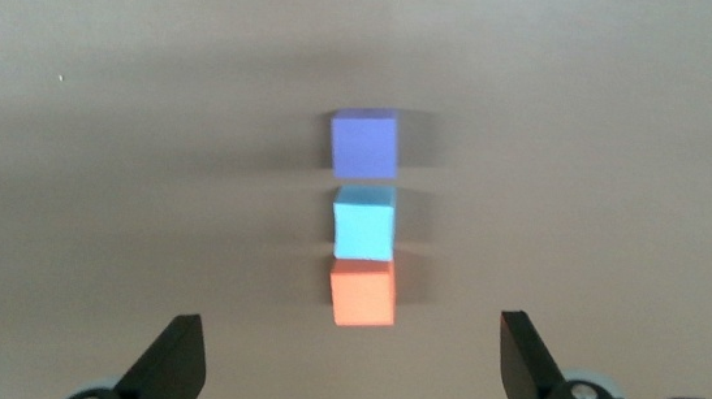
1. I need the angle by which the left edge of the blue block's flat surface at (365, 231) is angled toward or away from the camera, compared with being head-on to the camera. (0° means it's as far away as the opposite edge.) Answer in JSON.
{"direction": "away", "degrees": 7}
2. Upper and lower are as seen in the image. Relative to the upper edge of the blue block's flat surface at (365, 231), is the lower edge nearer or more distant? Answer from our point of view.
more distant
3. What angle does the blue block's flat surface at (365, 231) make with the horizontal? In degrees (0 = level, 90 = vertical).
0°
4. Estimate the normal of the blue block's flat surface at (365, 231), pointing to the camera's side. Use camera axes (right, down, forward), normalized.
[-0.12, 0.37, -0.92]
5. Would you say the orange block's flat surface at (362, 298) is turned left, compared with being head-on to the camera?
yes
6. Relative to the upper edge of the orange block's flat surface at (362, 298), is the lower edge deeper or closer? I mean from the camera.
deeper
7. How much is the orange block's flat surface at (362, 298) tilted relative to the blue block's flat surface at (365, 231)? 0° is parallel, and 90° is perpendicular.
2°
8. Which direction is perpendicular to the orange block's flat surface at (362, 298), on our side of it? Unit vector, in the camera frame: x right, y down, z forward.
[-0.14, 0.34, -0.93]
